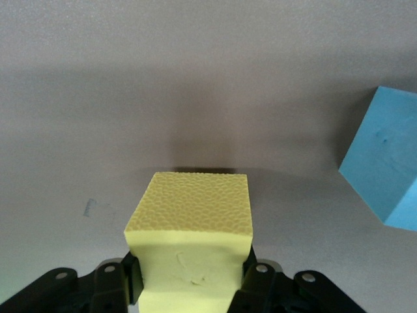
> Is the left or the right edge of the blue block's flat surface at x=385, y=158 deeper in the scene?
The left edge.
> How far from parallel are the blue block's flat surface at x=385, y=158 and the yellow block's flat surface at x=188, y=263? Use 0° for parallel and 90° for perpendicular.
87°.
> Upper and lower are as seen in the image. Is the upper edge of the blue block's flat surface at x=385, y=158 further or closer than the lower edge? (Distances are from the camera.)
Further.
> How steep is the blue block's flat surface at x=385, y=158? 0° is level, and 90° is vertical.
88°.
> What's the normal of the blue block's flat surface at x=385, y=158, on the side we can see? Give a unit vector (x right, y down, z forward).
(-0.97, -0.23, 0.00)
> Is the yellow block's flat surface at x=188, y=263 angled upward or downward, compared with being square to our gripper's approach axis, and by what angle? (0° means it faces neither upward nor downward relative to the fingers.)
Downward by 19°.
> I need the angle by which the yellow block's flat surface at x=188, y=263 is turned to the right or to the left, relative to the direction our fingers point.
To the left by 2°.
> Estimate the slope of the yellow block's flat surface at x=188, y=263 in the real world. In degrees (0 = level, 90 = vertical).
2°.
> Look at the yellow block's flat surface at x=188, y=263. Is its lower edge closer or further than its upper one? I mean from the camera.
Further.
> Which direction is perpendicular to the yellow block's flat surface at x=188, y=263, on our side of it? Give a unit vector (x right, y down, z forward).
(-0.04, 0.40, -0.91)
